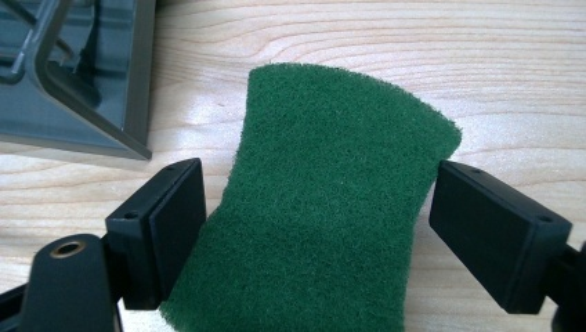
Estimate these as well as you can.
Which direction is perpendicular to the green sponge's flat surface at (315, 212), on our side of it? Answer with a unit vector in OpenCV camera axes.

(-0.04, -0.28, -0.96)

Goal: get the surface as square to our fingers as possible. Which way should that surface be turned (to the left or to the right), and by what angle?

turn it 3 deg to the right

